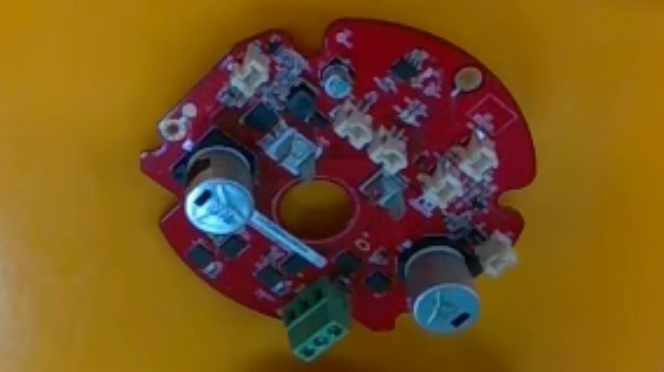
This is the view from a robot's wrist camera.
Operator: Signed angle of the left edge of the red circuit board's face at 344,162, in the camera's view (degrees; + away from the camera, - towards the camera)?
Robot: -7
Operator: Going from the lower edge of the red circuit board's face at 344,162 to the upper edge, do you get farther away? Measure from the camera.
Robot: no
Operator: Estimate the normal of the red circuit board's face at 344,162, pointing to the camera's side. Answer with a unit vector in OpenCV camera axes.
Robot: x=0.09, y=0.60, z=-0.80
